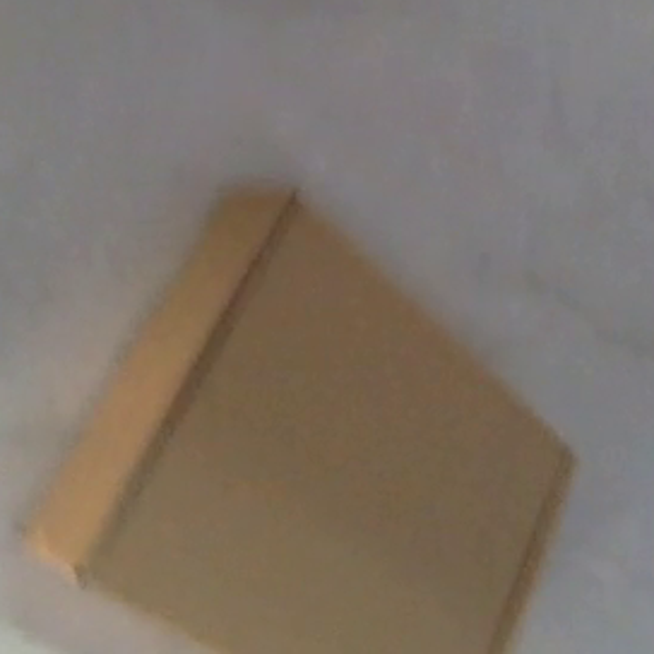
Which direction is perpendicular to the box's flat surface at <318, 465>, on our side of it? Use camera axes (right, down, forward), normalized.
x=0.65, y=0.13, z=-0.75
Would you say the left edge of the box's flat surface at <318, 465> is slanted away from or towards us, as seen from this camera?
towards
